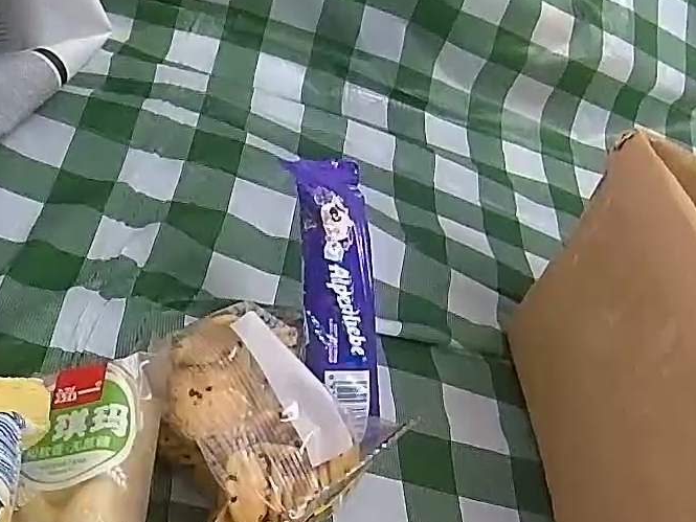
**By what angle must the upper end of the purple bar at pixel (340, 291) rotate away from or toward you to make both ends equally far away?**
Turn it 2 deg toward me

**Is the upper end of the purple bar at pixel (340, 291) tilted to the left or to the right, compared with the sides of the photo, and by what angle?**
6 deg to the left

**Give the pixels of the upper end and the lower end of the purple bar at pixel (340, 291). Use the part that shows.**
(322, 156) and (349, 427)

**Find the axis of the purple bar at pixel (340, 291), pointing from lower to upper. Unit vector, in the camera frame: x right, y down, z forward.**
(-0.10, -0.99, 0.08)

